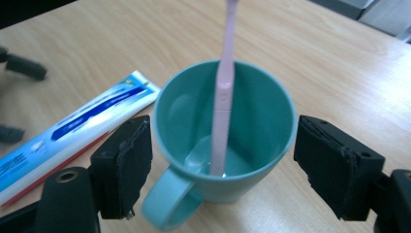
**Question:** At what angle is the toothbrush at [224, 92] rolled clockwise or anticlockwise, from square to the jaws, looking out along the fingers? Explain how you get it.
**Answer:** Ends: upper [233, 0]; lower [215, 176]
Axis, lower to upper (right, down, forward): [0.08, -0.96, -0.25]
Fingers: [-0.01, -0.31, 0.95]
Result: 4° clockwise

